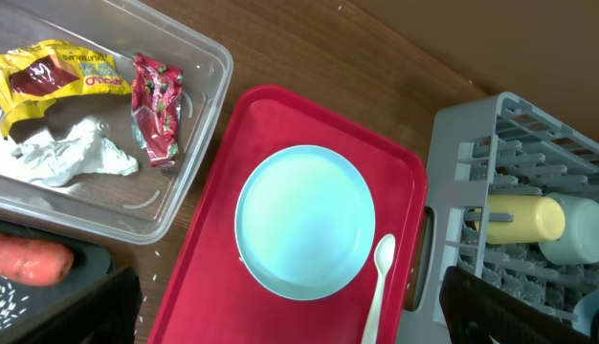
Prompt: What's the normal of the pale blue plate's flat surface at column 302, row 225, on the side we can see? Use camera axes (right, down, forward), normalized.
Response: (0.38, -0.10, -0.92)

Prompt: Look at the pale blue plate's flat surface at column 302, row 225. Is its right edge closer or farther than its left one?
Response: Farther.

